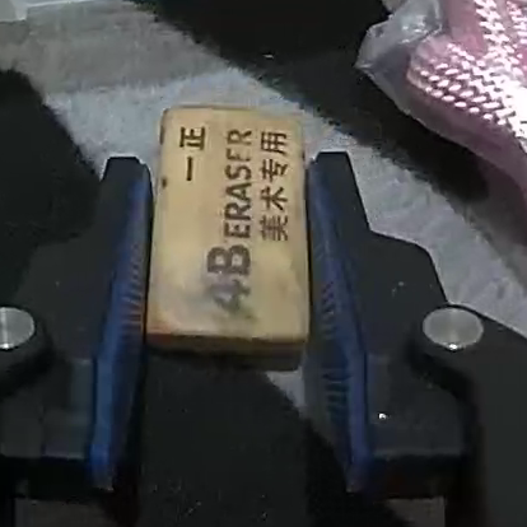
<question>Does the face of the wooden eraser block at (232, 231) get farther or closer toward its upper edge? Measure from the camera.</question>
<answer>Farther.</answer>
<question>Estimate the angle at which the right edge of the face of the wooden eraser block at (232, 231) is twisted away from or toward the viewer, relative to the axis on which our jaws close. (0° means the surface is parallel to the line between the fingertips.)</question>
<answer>4° away from the viewer.</answer>
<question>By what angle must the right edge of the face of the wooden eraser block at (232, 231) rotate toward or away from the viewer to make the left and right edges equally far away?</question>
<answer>Turn it 6° toward the viewer.</answer>
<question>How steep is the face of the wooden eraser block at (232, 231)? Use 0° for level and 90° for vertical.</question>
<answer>1°.</answer>
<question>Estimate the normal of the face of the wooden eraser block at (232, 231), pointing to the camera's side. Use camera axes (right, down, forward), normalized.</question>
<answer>x=0.12, y=-0.35, z=-0.93</answer>
